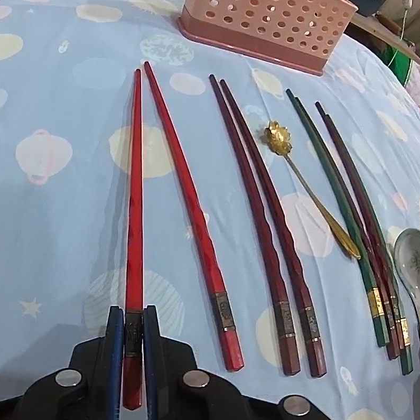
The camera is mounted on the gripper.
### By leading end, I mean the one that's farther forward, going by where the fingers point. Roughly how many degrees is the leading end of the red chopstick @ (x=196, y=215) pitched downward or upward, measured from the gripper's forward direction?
47 degrees up

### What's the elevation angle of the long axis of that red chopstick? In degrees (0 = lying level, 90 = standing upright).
0 degrees

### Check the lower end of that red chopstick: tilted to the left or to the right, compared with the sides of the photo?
Right

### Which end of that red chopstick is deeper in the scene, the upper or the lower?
Upper

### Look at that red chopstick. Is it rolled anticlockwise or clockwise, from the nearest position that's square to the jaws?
Anticlockwise

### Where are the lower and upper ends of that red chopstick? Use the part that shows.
(x=235, y=370) and (x=145, y=62)

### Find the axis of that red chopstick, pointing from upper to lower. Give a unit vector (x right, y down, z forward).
(0.27, 0.84, -0.47)

